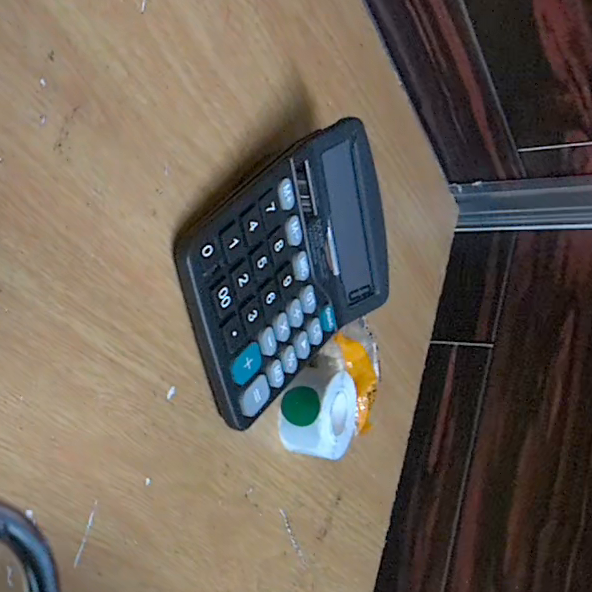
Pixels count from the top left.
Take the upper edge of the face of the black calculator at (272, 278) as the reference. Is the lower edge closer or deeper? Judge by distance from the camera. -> Deeper.
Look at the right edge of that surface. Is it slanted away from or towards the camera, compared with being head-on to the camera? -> Away from the camera.
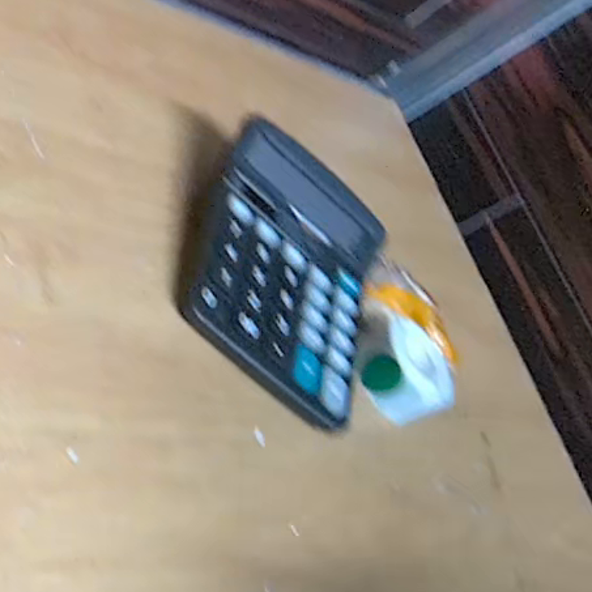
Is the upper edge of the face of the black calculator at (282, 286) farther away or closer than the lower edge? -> Farther away.
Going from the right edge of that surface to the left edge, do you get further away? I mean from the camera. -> No.
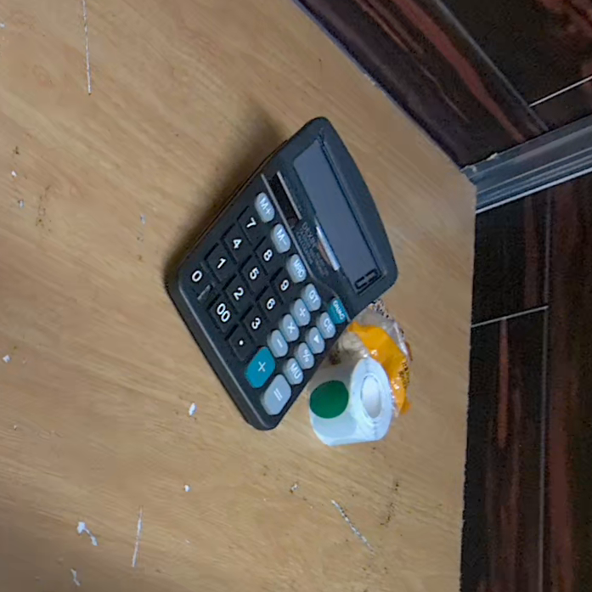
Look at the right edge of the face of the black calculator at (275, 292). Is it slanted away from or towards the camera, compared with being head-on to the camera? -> Away from the camera.
